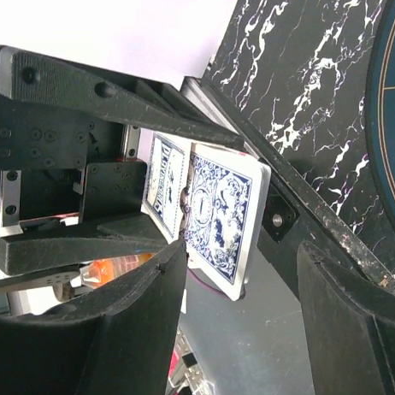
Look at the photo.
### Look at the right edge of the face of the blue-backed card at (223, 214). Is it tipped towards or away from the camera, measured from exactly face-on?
Towards.

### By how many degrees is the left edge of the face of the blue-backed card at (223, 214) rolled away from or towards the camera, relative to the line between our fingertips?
Away by 51°.

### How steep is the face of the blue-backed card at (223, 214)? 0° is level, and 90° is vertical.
3°.

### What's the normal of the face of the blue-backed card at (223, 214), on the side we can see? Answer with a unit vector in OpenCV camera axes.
x=-0.86, y=0.03, z=-0.51

